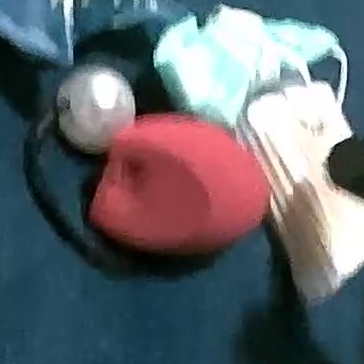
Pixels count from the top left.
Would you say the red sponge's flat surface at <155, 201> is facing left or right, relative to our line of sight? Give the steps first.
Normal (right, down, forward): (-0.15, 0.26, -0.95)
Result: Left

